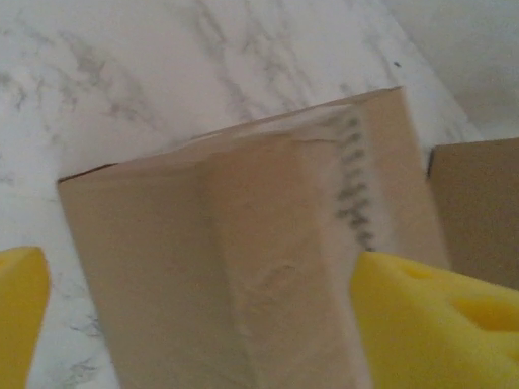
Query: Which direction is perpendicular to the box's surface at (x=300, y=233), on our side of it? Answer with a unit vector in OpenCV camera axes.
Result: [0.68, 0.00, -0.74]
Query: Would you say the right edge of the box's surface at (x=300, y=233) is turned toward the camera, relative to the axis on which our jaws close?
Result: no
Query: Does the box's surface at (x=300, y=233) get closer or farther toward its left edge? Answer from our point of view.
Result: closer
